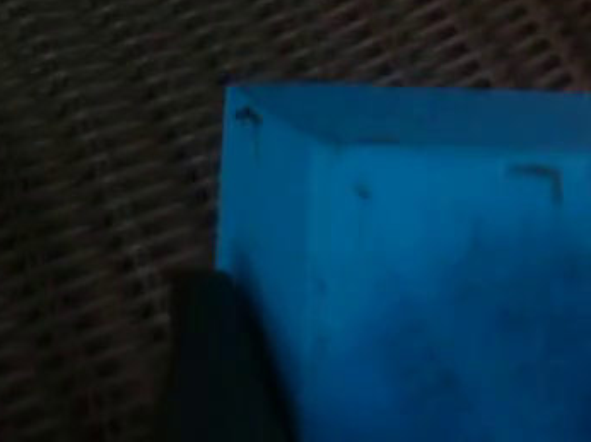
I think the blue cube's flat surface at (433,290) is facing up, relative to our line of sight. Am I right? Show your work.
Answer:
Normal (right, down, forward): [0.19, 0.26, -0.94]
Result: No.
